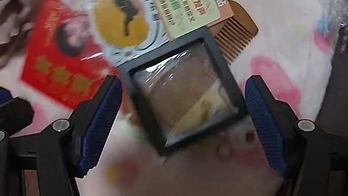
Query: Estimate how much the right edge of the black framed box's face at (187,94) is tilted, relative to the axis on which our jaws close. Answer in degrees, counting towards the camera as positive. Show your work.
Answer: Normal (right, down, forward): (-0.03, 0.04, -1.00)
Line between the fingertips: (1.00, 0.01, -0.03)
Result: 0
